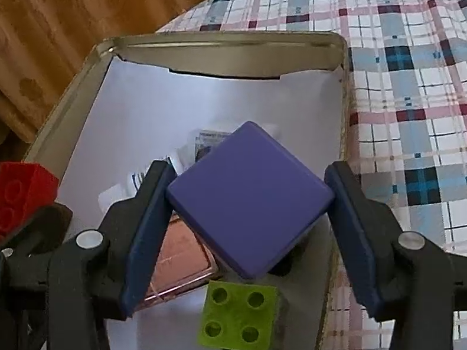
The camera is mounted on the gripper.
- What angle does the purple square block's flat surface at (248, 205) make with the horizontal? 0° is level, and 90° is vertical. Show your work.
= Normal (right, down, forward): [-0.05, -0.36, -0.93]
Up: [-0.28, -0.46, -0.85]
Result: 15°
